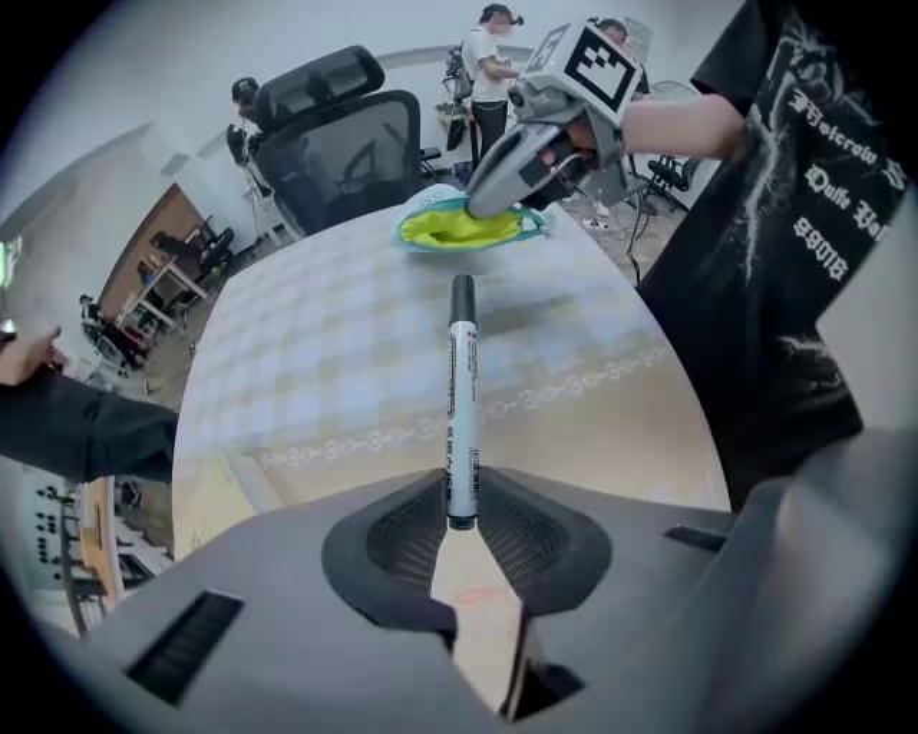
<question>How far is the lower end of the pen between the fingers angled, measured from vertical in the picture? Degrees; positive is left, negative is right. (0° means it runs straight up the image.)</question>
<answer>0</answer>
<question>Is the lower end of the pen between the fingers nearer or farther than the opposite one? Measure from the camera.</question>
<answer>Nearer</answer>
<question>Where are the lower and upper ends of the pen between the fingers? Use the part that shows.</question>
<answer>(462, 529) and (463, 275)</answer>
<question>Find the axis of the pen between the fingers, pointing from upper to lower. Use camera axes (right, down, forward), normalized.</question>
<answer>(-0.01, 0.92, -0.39)</answer>
